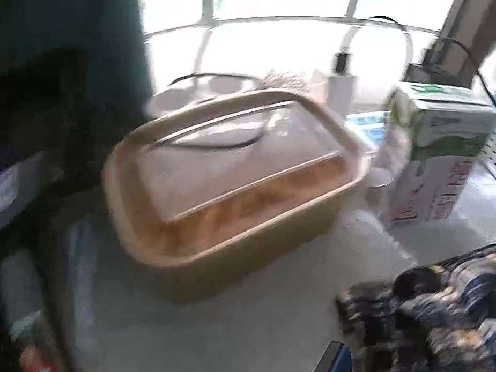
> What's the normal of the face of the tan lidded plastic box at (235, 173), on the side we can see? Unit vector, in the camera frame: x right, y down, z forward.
x=0.07, y=-0.63, z=-0.77
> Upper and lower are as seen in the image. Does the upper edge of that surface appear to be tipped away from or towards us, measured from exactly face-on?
away
